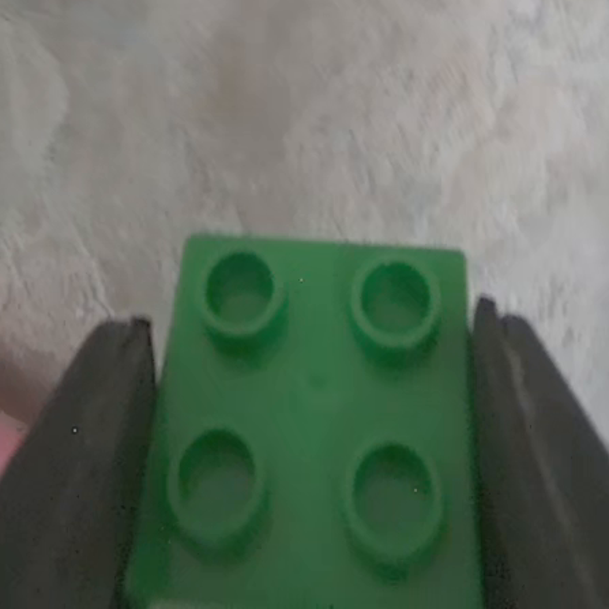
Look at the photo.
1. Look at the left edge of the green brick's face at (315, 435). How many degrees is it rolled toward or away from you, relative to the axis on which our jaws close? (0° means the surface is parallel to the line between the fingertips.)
Toward by 1 degree
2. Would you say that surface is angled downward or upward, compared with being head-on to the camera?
Up
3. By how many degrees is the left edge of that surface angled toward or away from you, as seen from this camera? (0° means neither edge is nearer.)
Toward by 1 degree
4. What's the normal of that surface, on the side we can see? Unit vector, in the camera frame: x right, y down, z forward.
[0.00, -0.27, -0.96]
